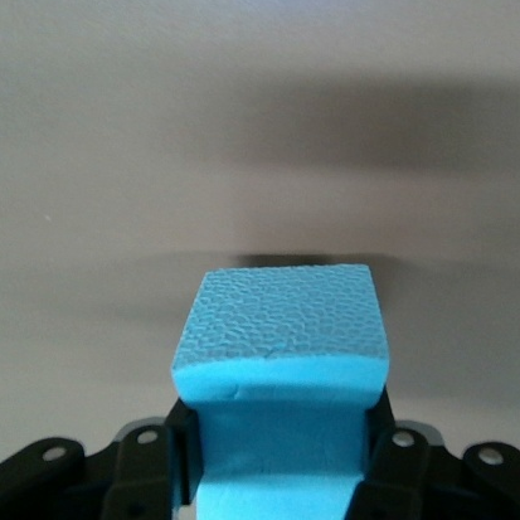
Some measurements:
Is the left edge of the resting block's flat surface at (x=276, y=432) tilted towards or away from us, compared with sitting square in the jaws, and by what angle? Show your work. Normal (right, down, forward): x=-0.08, y=0.34, z=-0.94
Line between the fingertips: x=0.99, y=-0.01, z=-0.12
Result: 2 deg towards us
